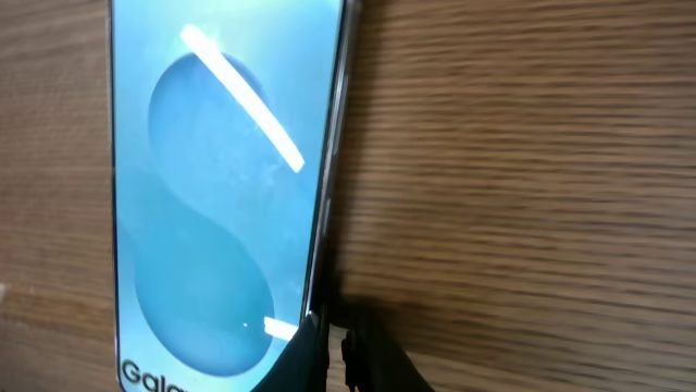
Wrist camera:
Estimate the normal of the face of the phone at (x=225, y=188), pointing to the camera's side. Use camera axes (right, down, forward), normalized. (-0.28, 0.17, -0.94)
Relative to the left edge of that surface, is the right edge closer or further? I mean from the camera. closer
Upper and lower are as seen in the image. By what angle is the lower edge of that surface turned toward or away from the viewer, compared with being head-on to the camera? away by 11 deg
